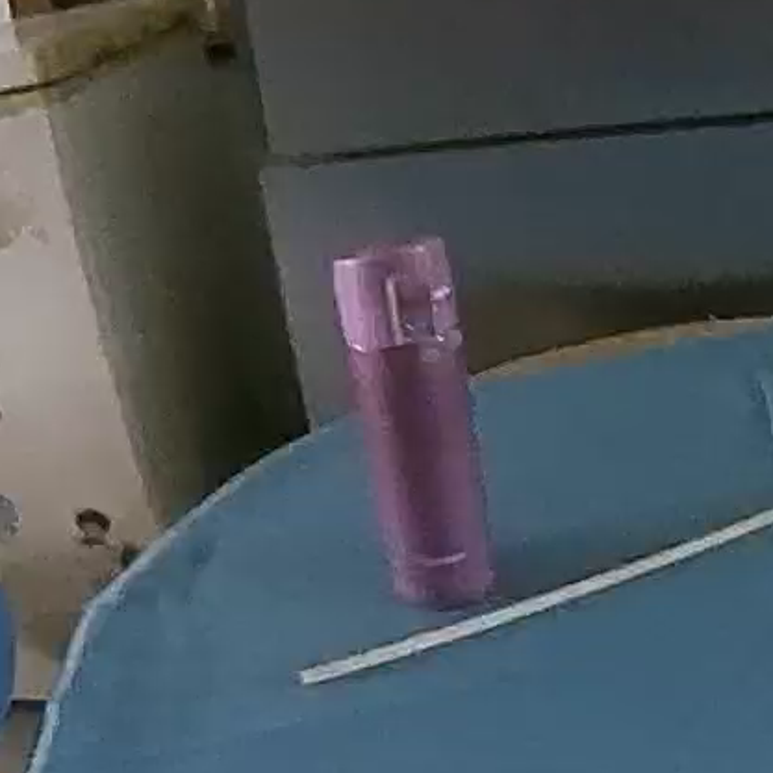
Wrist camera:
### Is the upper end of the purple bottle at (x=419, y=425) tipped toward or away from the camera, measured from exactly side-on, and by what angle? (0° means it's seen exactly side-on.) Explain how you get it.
Ends: upper (x=391, y=243); lower (x=448, y=608)
Axis, lower to upper (right, down, forward): [-0.14, -0.88, -0.44]
Result: 29 deg toward.

